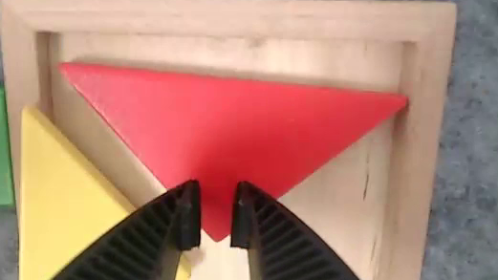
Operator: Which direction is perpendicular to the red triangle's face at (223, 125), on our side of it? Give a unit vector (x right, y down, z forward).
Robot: [0.03, 0.27, -0.96]
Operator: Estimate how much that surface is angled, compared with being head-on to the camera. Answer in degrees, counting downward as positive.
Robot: 14
